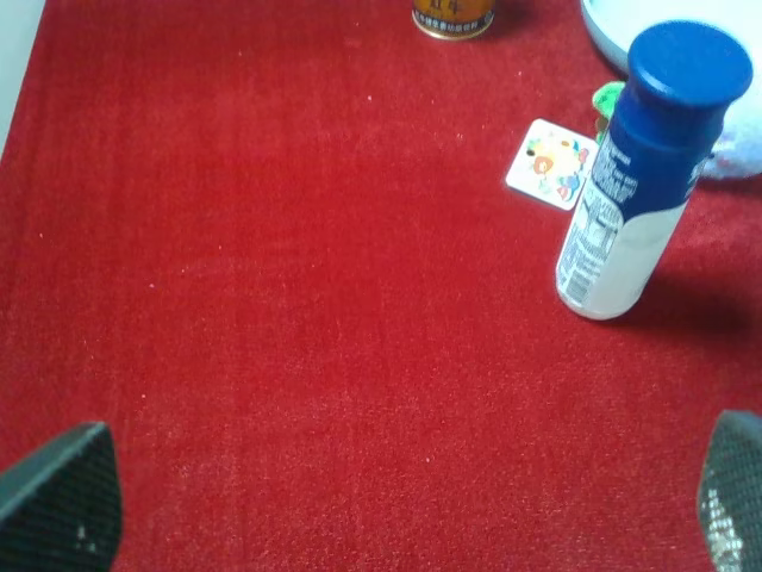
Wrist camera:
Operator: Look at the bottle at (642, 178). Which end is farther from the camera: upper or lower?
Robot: Lower.
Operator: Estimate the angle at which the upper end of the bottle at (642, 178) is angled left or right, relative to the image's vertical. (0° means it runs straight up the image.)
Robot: Right by 22°.
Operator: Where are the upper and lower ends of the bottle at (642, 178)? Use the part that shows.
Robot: (705, 24) and (585, 316)
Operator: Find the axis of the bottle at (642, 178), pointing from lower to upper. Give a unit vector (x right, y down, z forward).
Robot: [-0.02, -0.56, -0.83]
